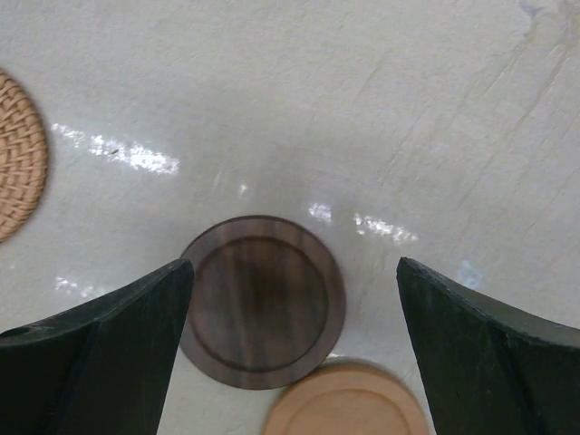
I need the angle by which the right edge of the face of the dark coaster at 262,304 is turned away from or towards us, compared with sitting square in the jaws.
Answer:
away by 3 deg
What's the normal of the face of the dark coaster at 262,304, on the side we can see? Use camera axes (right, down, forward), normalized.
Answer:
[0.03, 0.07, -1.00]
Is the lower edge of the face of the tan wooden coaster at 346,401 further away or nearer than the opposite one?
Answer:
further away
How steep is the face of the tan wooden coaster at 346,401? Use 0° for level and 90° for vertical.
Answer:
1 deg
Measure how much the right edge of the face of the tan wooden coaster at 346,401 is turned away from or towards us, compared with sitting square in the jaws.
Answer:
away by 2 deg
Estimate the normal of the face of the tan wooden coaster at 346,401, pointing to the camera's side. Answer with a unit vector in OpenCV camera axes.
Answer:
[0.02, 0.09, -1.00]
